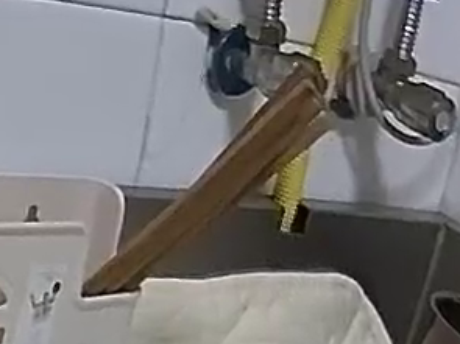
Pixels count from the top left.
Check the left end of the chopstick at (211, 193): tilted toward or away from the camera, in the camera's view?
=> away
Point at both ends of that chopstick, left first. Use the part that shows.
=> (90, 301) and (328, 85)
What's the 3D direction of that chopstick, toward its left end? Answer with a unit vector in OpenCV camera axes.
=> (-0.73, 0.65, 0.19)
